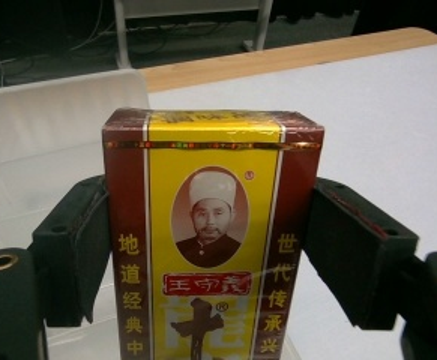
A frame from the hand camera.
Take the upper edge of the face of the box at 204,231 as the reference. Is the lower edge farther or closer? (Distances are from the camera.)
farther
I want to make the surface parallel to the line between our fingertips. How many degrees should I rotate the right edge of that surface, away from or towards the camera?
0 degrees
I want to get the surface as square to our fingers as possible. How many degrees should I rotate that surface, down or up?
turn it 2 degrees up
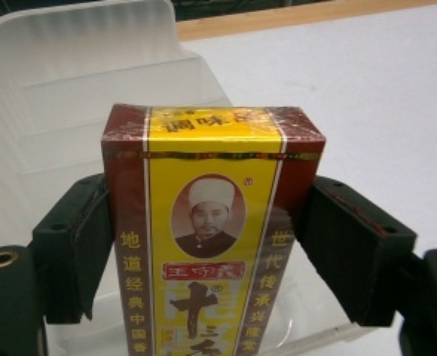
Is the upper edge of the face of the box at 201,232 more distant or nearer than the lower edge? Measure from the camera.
nearer
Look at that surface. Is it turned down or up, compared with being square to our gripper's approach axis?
down
